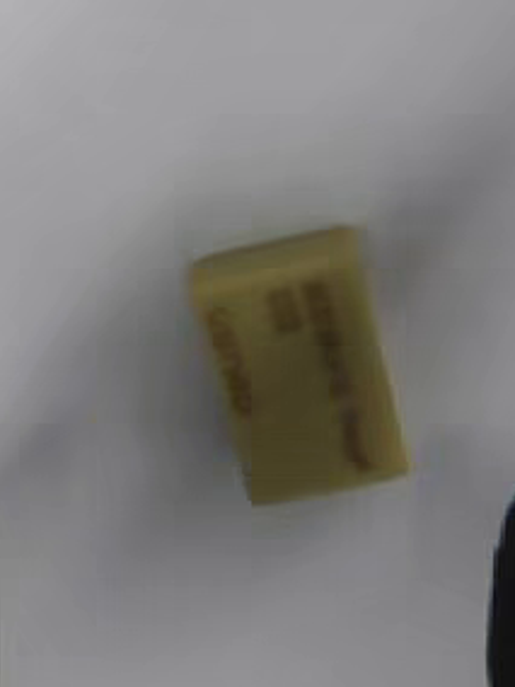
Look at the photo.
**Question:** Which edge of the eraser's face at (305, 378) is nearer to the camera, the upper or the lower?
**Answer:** upper

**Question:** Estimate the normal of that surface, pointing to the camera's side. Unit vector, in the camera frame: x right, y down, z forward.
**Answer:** (0.01, 0.42, -0.91)

